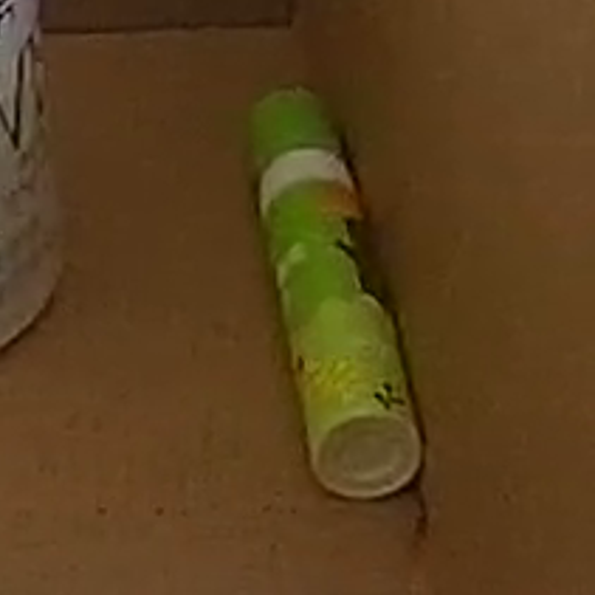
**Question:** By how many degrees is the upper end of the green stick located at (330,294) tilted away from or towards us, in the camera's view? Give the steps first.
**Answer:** Ends: upper (277,90); lower (373,501)
Axis, lower to upper (right, down, forward): (-0.14, -0.70, 0.70)
Result: away from us by 45 degrees

